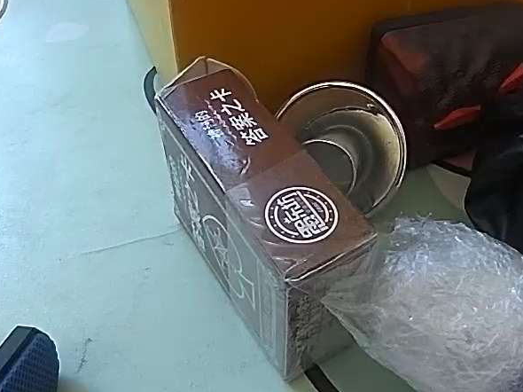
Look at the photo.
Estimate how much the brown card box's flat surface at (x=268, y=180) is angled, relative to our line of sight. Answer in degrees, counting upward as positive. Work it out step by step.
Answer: Normal (right, down, forward): [-0.09, -0.60, -0.79]
Result: 39
